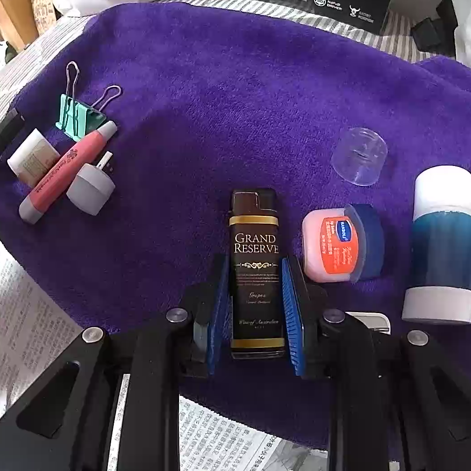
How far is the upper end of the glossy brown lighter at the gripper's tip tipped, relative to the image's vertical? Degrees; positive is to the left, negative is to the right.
1
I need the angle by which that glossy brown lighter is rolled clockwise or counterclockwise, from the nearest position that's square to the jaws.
CCW by 2 degrees.
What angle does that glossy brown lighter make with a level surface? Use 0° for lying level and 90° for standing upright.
0 degrees.
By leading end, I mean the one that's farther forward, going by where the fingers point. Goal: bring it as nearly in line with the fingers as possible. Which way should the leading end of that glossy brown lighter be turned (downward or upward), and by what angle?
Turn it down by 51 degrees.
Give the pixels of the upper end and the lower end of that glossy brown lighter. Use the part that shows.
(254, 188) and (257, 359)
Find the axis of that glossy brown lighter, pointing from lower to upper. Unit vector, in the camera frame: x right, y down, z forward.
x=0.00, y=-0.96, z=0.26
